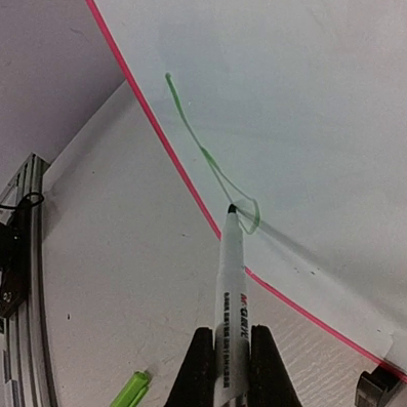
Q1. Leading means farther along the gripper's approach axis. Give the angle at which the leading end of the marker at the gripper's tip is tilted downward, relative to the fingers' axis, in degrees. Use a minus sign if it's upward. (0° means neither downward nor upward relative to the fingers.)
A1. -1

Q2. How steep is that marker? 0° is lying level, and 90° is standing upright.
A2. 19°

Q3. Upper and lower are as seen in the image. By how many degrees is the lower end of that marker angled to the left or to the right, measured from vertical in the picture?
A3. 0°

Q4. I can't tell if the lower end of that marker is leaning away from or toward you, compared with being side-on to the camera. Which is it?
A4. Toward

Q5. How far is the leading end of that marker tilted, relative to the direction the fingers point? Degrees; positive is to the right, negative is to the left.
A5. 0

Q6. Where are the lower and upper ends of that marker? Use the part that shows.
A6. 231,406 and 232,205

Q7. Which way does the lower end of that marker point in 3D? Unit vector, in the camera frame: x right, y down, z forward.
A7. [-0.07, 0.57, -0.82]

